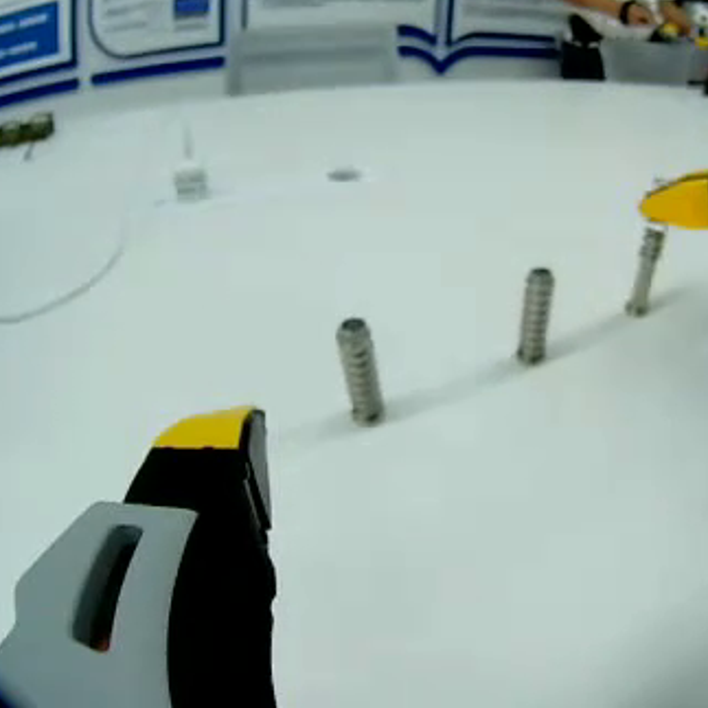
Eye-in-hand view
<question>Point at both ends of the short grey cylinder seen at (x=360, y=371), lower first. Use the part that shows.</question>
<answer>(x=371, y=424) and (x=351, y=318)</answer>
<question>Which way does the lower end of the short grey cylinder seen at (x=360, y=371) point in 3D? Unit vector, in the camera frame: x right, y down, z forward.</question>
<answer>(0.12, 0.75, 0.65)</answer>
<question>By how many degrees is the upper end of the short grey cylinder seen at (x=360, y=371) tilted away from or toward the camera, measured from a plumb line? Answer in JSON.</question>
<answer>{"direction": "away", "degrees": 1}</answer>
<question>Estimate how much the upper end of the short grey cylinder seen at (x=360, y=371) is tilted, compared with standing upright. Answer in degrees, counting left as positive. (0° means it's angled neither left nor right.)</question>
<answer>1</answer>
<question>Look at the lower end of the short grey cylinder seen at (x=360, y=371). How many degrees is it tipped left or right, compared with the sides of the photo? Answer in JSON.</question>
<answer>{"direction": "right", "degrees": 11}</answer>
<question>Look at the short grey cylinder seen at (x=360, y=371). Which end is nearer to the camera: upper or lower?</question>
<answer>the upper end</answer>
